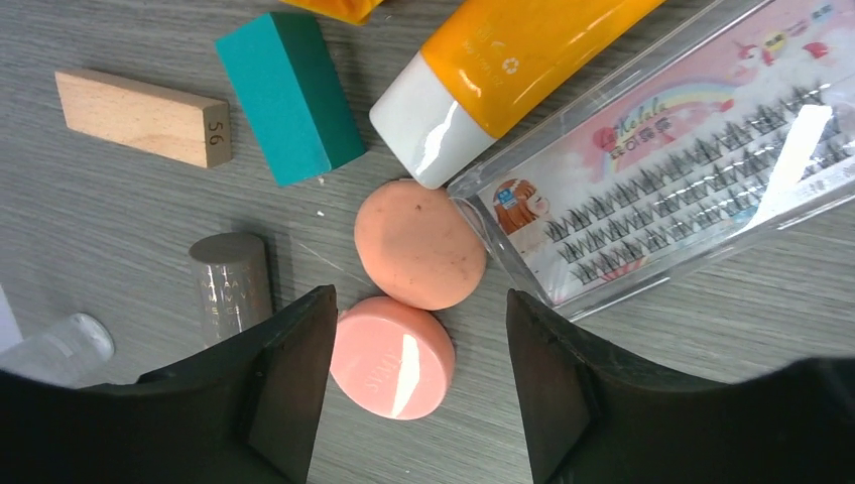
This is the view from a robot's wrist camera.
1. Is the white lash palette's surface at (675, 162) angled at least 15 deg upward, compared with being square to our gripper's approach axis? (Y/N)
Y
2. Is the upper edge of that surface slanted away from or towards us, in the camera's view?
towards
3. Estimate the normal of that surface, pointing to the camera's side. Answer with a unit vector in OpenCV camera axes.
(-0.31, 0.40, -0.86)
